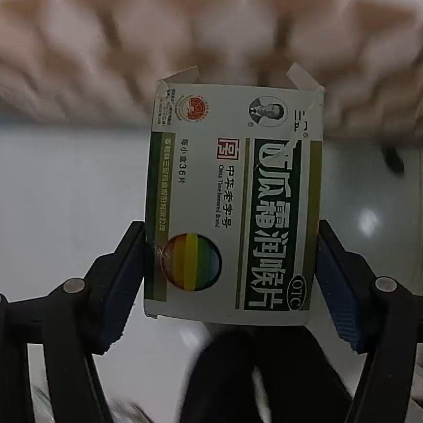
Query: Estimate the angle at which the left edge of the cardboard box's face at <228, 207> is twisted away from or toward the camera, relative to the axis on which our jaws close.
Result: 2 deg away
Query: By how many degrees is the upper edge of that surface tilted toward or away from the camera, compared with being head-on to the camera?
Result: 4 deg toward
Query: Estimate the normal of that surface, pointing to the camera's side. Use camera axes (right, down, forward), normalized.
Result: (-0.07, 0.09, -0.99)
